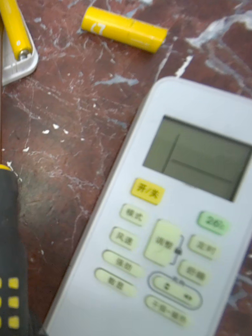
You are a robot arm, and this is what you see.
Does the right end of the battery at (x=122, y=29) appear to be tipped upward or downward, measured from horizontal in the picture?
Down.
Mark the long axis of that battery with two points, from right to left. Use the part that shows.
(x=162, y=43) and (x=84, y=16)
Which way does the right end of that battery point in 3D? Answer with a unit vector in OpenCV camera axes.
[0.85, 0.47, 0.23]
